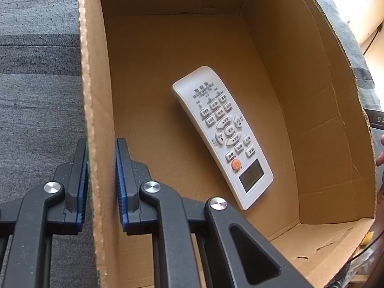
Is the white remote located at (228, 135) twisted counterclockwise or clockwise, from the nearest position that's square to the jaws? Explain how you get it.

Ends: upper (189, 72); lower (259, 201)
Axis, lower to upper (right, down, forward): [-0.51, -0.85, -0.14]
Fingers: [-0.39, -0.49, 0.78]
Result: Counterclockwise

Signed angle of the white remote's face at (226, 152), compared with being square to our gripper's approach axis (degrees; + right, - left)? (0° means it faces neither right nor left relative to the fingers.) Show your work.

Normal (right, down, forward): [0.43, -0.11, -0.90]
Fingers: [-0.39, -0.49, 0.78]
Result: 1

